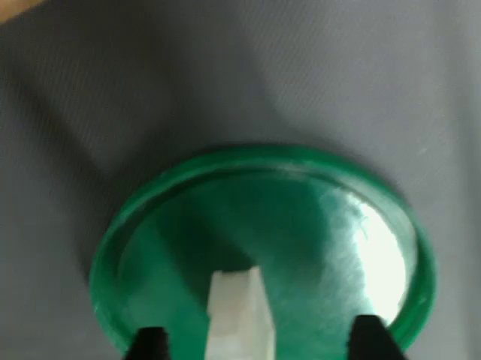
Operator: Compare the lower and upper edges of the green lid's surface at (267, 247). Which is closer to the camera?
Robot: Upper
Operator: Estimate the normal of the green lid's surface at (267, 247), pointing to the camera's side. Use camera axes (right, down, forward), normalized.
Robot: (-0.01, 0.53, -0.85)
